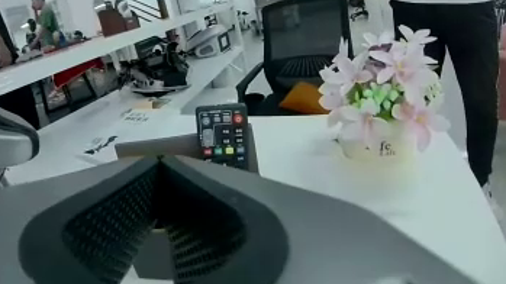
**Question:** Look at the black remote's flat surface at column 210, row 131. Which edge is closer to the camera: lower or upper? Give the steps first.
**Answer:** Normal (right, down, forward): [0.14, 0.32, -0.94]
Result: the upper edge

